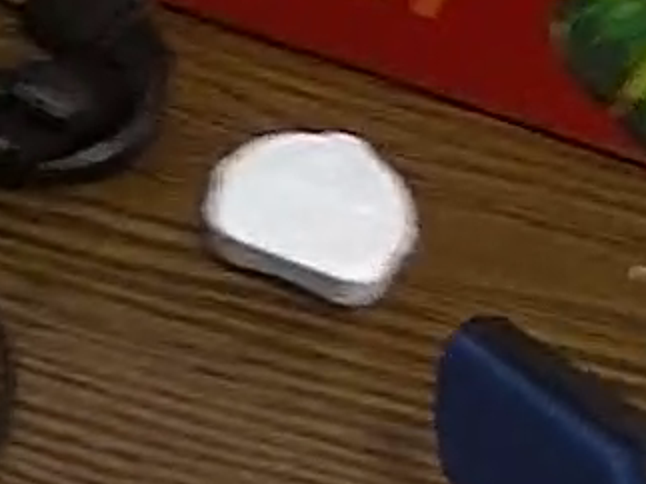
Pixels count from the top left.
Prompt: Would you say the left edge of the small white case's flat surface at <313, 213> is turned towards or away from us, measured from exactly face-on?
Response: towards us

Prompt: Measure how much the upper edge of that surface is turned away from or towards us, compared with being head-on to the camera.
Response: 42° away from us

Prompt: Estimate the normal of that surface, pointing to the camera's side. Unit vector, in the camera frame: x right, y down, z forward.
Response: [0.21, -0.64, -0.74]

